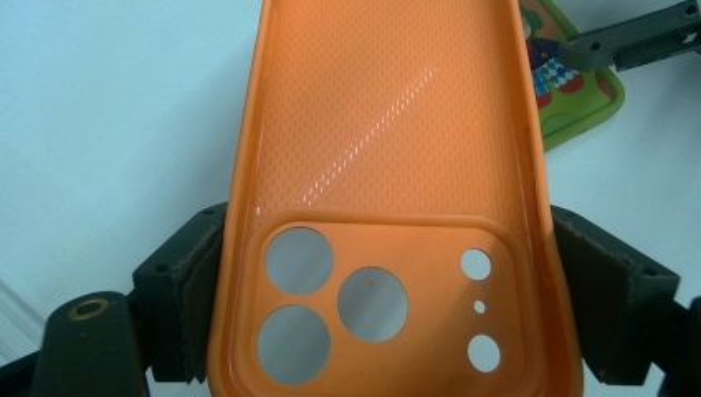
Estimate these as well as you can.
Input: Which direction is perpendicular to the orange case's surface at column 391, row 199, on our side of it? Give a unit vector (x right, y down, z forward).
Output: (0.01, -0.37, -0.93)
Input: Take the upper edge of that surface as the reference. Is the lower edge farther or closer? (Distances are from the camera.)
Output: Closer
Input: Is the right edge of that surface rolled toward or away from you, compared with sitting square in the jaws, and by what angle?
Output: Away by 1 deg
